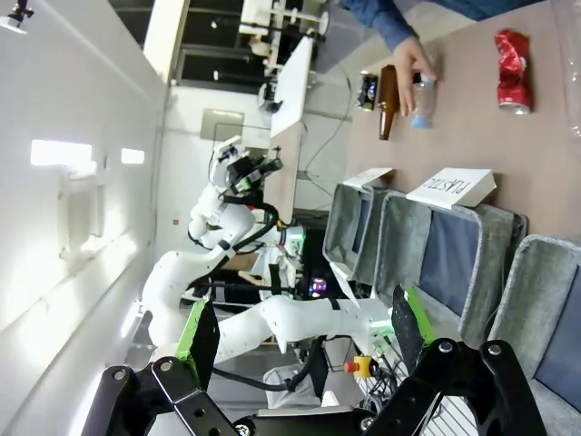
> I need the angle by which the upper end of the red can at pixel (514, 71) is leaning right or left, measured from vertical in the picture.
1° left
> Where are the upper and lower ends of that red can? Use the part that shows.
(512, 30) and (513, 113)
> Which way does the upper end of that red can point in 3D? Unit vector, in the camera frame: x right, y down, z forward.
x=0.18, y=-0.98, z=-0.06
